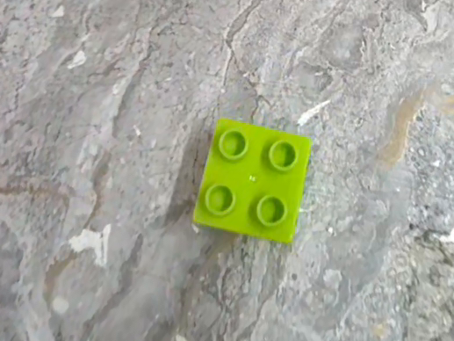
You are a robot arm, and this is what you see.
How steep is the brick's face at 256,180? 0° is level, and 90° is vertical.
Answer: 9°
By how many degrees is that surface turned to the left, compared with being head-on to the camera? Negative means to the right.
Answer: 10
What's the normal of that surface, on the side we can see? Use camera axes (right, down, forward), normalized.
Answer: x=-0.21, y=-0.03, z=-0.98
